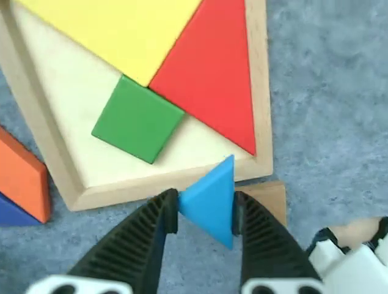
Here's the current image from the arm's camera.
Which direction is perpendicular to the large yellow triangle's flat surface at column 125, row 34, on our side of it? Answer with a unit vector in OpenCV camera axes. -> (0.05, 0.42, -0.90)
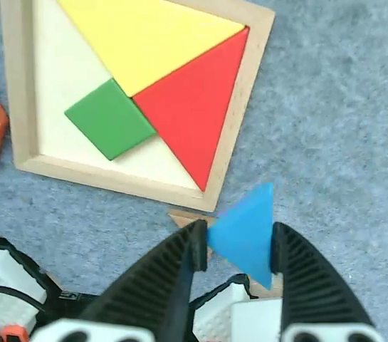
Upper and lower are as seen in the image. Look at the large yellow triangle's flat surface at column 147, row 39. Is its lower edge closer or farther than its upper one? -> farther
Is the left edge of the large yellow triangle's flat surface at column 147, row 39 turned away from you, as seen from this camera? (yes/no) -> yes
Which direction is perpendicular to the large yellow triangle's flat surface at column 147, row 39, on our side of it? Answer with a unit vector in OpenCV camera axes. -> (-0.12, 0.50, -0.86)
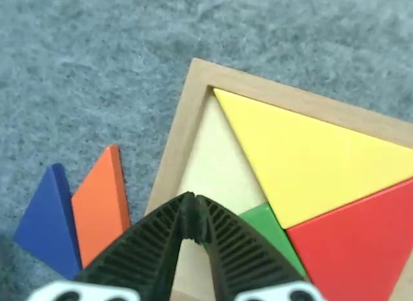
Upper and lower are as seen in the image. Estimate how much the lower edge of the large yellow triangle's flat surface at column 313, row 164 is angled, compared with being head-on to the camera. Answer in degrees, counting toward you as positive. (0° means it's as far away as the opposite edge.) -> -7
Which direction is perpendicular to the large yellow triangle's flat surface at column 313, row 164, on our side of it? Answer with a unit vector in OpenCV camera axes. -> (-0.20, 0.08, -0.98)
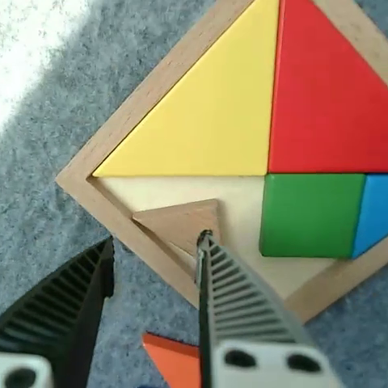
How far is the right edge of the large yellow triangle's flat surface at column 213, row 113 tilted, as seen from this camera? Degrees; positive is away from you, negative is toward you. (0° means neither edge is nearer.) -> 4
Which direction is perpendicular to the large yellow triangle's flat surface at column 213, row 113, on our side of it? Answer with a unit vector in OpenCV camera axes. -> (0.03, 0.29, -0.96)
